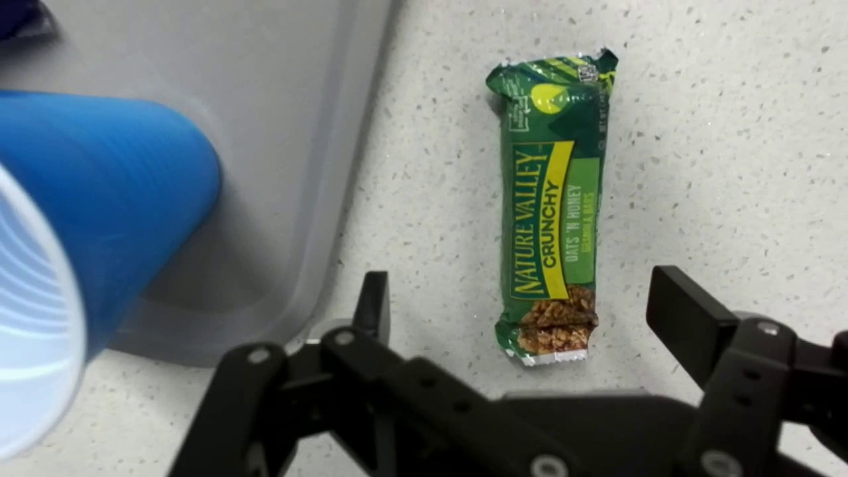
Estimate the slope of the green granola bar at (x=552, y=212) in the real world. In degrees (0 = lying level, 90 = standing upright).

1°

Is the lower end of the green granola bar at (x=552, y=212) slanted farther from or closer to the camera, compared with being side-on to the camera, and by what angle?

19° farther from the camera

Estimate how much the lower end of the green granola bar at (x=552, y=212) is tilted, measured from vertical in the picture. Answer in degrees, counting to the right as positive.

-2

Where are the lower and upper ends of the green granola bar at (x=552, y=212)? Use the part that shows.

(x=545, y=366) and (x=558, y=53)

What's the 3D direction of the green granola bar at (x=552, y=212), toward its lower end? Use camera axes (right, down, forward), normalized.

(0.05, 0.94, 0.34)

